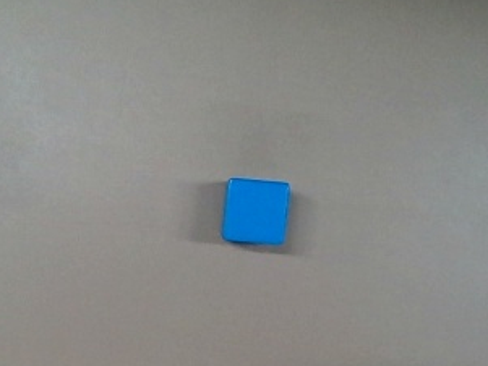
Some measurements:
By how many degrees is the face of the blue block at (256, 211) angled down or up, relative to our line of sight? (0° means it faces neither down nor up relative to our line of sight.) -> 0 degrees.
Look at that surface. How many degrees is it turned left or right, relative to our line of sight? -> 5 degrees right.
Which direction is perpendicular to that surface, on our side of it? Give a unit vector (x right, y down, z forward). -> (0.06, -0.04, -1.00)
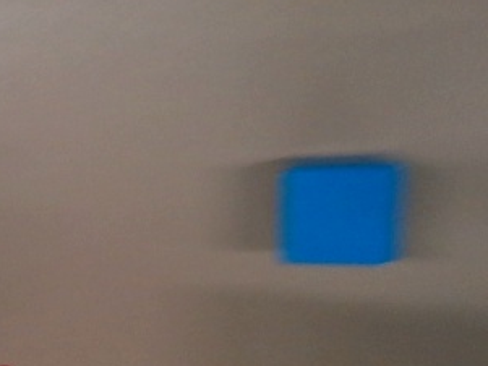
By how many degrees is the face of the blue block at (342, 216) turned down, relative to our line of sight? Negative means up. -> 12
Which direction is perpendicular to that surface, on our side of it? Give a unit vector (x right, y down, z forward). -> (-0.05, 0.16, -0.99)
